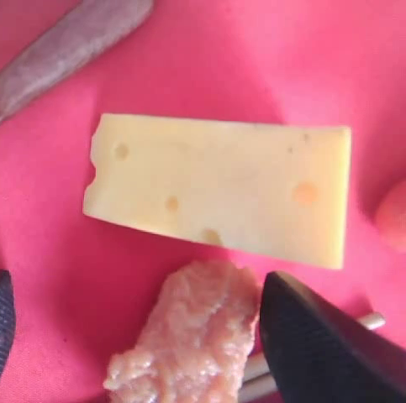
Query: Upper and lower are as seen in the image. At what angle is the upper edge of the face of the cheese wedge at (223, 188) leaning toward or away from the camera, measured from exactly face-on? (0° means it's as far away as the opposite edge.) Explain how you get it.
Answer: Normal (right, down, forward): [-0.37, -0.04, -0.93]
Result: 4 degrees away
